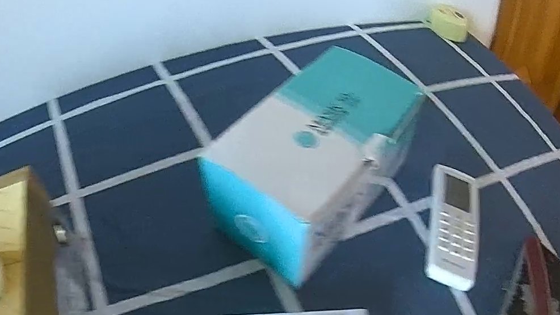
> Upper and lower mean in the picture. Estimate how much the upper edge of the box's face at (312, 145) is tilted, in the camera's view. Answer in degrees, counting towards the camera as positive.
-44
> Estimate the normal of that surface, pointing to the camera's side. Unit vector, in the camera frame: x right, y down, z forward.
x=0.07, y=-0.67, z=-0.74
